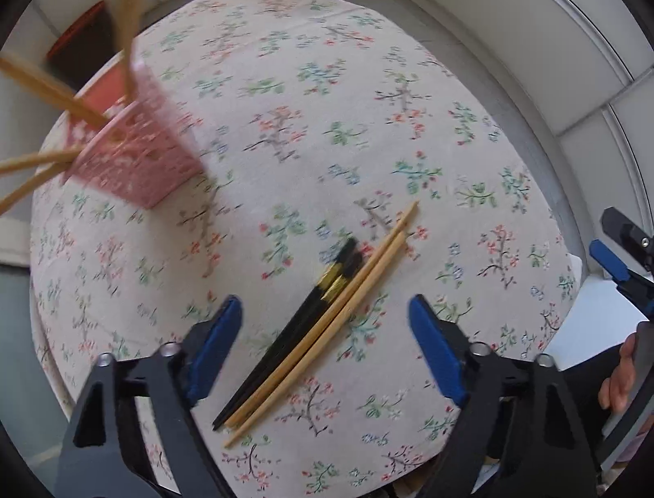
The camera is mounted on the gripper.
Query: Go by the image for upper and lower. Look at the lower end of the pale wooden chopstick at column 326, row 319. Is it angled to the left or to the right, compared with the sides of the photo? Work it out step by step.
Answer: Ends: lower column 227, row 427; upper column 416, row 201
Result: to the left
